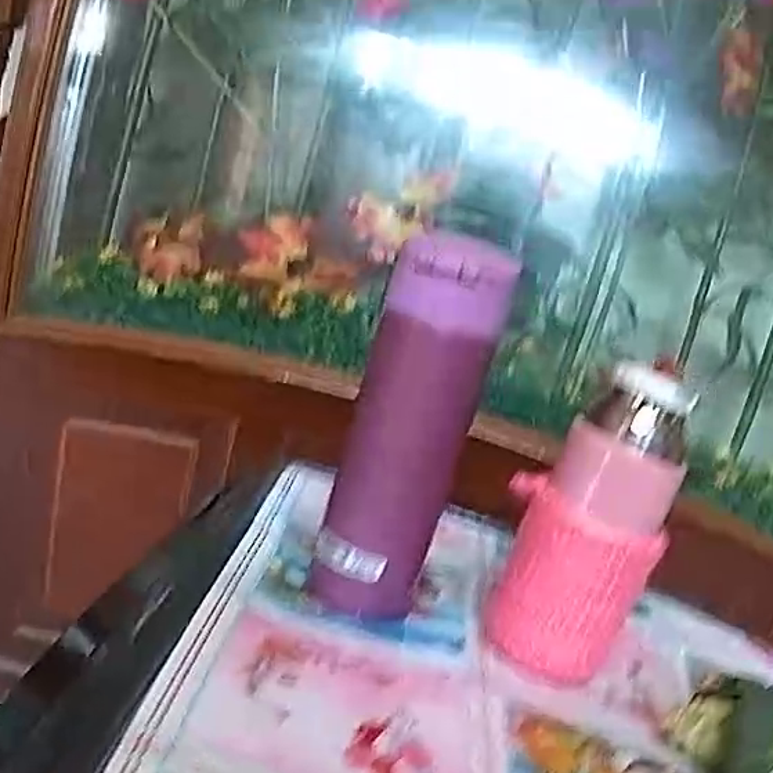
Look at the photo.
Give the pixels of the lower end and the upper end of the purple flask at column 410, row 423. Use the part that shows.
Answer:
column 352, row 617 and column 466, row 233
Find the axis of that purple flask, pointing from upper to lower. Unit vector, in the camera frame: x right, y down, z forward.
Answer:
[-0.27, 0.95, 0.15]
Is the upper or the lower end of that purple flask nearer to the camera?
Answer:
The upper end
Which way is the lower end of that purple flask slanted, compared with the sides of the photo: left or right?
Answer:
Left
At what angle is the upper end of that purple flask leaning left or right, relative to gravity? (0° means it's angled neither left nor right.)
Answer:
1 degree left
